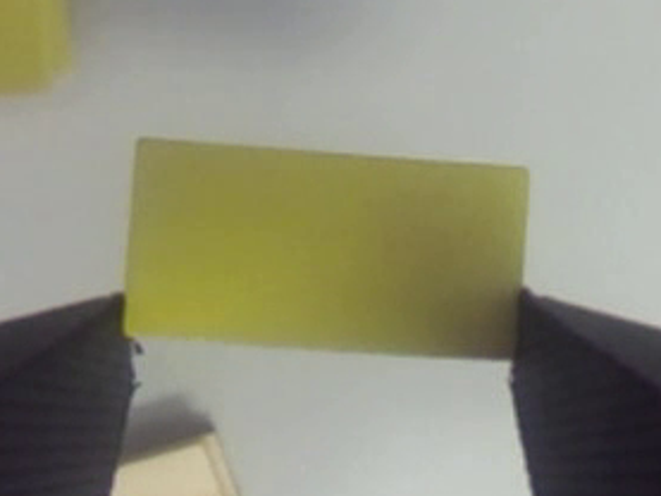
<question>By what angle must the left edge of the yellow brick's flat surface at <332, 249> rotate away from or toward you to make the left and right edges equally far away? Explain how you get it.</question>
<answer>Normal (right, down, forward): x=0.04, y=0.05, z=-1.00
Result: turn it away from me by 3°</answer>
